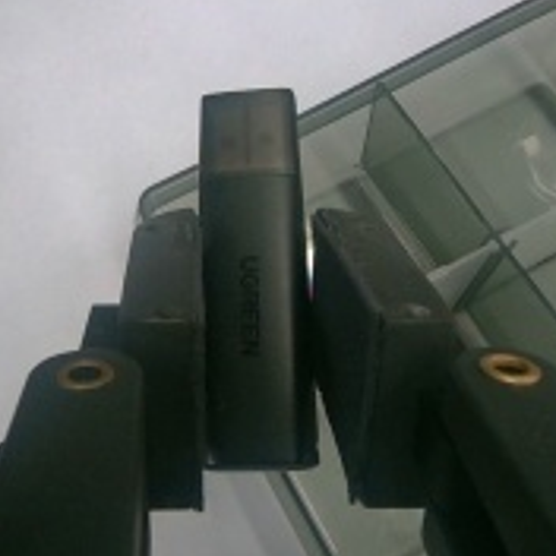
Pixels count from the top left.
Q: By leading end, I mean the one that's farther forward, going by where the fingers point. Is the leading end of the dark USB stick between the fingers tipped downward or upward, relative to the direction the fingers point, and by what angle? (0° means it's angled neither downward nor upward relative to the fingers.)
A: up by 58 degrees
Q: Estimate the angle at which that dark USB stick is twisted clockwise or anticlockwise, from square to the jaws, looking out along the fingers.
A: anticlockwise by 1 degree
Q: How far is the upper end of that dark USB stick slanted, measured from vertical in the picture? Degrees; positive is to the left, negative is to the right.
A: 2
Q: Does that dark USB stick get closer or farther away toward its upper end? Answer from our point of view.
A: farther away
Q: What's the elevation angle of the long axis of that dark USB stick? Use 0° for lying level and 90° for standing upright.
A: 7 degrees
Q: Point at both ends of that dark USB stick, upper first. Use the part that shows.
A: <247, 91> and <260, 466>
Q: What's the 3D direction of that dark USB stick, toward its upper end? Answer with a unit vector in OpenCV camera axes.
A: [-0.04, -0.97, 0.25]
